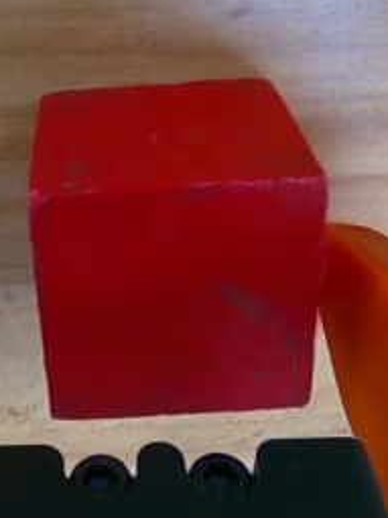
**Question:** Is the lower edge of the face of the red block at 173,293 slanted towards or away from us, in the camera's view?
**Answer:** Away.

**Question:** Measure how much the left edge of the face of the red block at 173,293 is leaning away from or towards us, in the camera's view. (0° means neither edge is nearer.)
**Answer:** 8° towards.

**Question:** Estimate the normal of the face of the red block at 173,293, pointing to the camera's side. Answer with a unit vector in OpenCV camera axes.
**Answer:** x=0.14, y=0.49, z=-0.86

